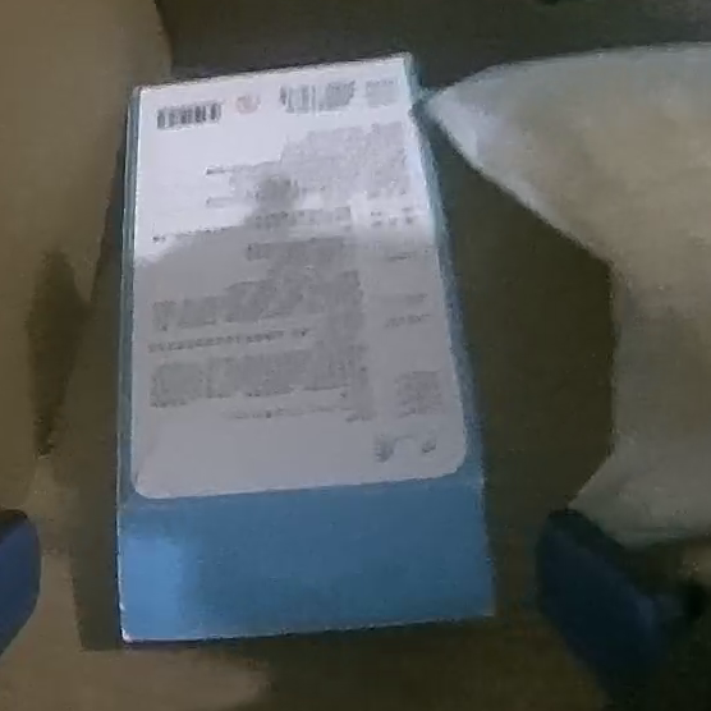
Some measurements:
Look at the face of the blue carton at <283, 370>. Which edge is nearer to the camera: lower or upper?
the lower edge
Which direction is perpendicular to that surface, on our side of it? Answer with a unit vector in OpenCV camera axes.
(-0.05, -0.41, -0.91)
